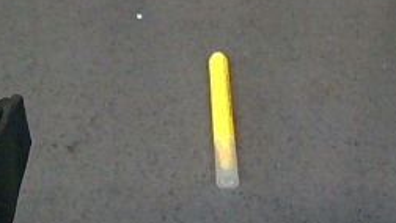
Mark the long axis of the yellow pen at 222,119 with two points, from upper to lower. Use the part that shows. 217,52 and 228,188
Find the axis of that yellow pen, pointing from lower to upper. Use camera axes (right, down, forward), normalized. [-0.03, -0.72, 0.70]
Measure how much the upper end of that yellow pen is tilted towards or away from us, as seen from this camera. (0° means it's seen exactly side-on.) away by 44°
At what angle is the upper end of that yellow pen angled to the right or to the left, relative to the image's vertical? left by 5°
